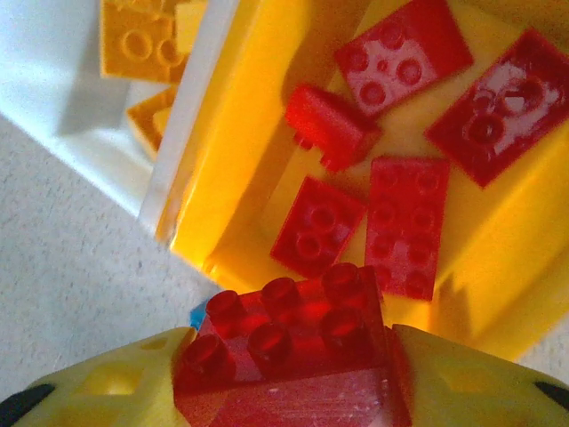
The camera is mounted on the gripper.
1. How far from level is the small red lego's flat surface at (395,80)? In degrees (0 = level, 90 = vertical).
6°.
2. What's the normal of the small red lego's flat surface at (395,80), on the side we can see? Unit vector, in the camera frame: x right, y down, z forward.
(-0.38, 0.31, -0.87)
